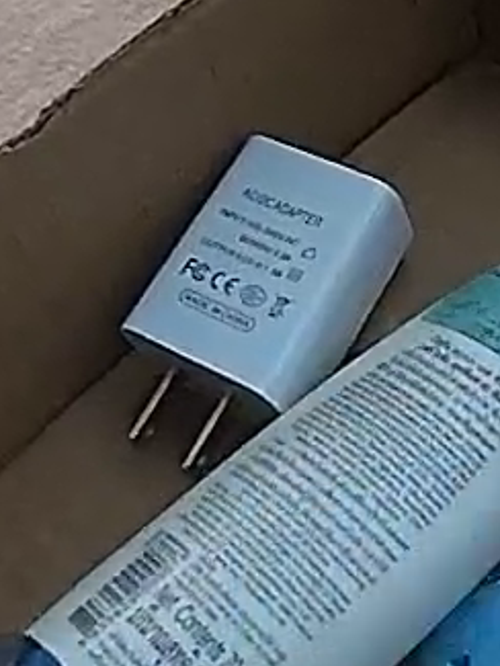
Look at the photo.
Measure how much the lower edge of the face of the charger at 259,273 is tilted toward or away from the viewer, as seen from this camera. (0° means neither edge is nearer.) 29° toward the viewer
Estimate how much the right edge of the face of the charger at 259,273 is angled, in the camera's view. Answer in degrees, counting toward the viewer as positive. 19
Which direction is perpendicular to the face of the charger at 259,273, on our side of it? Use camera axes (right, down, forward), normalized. x=-0.29, y=-0.43, z=-0.85
